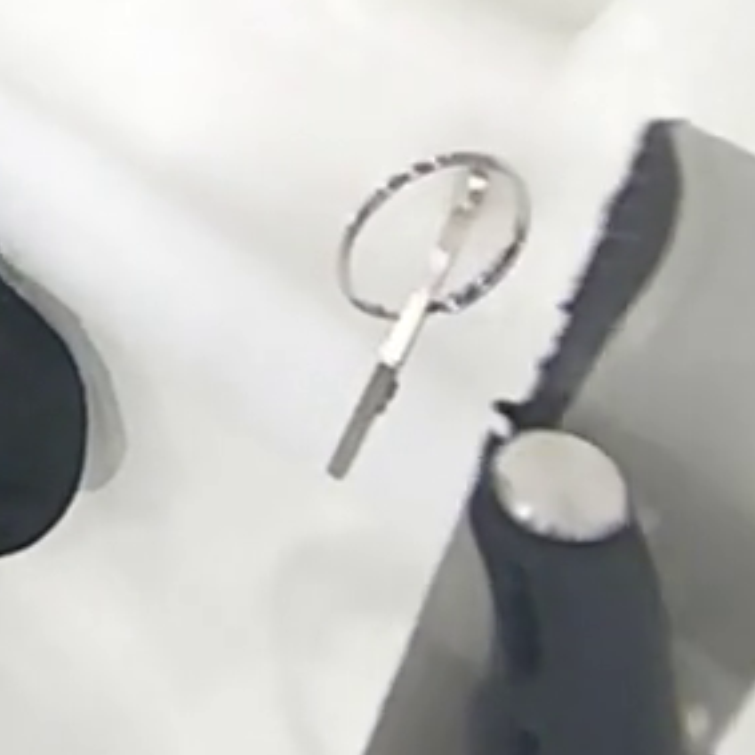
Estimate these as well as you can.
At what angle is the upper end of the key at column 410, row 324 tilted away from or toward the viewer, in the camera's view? Toward the viewer by 41 deg.
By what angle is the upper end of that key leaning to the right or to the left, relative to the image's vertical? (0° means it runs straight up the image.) To the right by 27 deg.
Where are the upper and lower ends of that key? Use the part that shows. column 488, row 171 and column 333, row 476
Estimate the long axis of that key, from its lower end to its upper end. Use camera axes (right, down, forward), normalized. (0.33, -0.65, -0.68)
